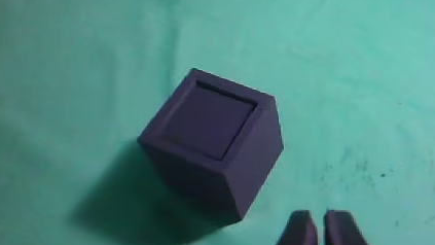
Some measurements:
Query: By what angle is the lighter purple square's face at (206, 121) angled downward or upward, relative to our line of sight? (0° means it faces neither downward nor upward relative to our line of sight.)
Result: Upward by 36 degrees
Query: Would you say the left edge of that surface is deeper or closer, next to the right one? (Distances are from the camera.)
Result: Deeper
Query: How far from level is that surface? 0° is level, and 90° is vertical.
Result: 1 degree
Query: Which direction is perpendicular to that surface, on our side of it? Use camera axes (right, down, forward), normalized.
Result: x=-0.19, y=-0.58, z=-0.80
